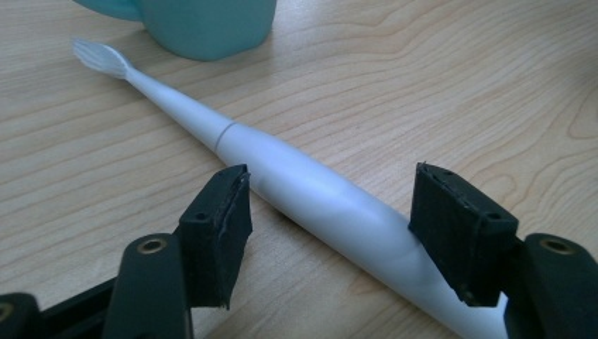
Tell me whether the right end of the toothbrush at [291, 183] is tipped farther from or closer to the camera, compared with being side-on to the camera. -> Closer
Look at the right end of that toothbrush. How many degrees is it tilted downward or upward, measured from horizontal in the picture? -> 35° down
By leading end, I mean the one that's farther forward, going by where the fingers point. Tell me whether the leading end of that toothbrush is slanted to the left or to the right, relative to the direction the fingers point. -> Left
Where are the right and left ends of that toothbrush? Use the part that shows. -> [507, 333] and [77, 35]
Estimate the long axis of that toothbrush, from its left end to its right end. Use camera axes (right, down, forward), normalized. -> x=0.81, y=0.55, z=-0.22
